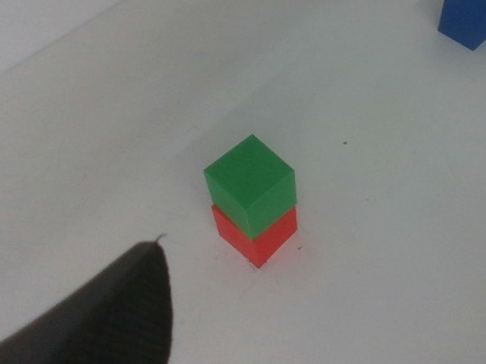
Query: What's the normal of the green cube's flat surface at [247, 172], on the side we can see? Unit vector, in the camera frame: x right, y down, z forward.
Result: x=-0.10, y=-0.47, z=-0.88
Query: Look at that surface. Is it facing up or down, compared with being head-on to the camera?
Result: up
